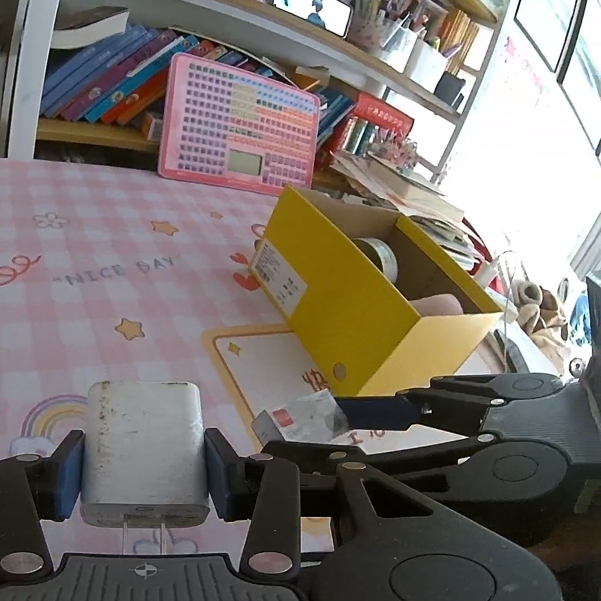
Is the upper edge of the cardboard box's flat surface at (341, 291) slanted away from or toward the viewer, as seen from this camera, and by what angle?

0°

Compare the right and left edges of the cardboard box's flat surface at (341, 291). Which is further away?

left

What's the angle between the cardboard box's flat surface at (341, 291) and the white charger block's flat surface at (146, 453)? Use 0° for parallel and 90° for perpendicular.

76°

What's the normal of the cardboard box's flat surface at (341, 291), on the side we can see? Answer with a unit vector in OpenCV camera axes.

(-0.72, 0.01, -0.70)

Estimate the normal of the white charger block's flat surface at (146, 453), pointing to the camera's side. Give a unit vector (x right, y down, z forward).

(0.27, -0.72, -0.64)

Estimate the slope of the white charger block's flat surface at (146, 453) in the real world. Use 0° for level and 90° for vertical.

14°

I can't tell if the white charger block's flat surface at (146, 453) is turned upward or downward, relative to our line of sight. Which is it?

up

